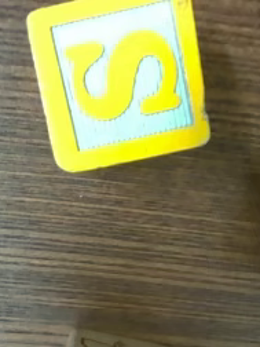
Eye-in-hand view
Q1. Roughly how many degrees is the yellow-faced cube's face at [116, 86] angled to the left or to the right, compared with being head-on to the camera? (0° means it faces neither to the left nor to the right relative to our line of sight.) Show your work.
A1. Normal (right, down, forward): (0.06, 0.01, -1.00)
Result: Right by 2°

